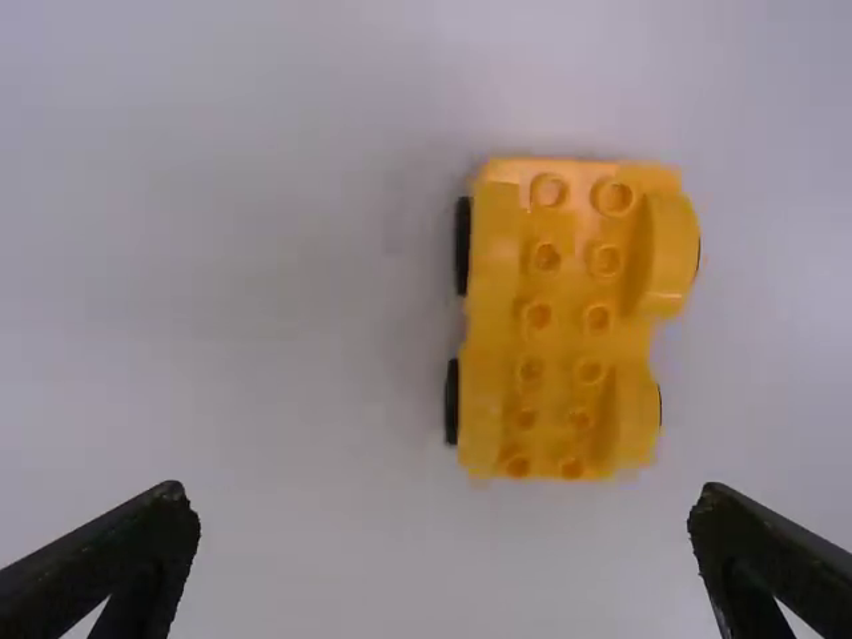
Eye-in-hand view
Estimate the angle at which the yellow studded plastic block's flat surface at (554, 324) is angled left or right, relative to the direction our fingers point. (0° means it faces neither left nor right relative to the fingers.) Right by 1°.
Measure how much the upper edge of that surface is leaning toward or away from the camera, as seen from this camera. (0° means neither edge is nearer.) Toward by 21°.
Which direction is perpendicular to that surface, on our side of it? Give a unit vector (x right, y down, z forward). [0.00, 0.35, -0.94]
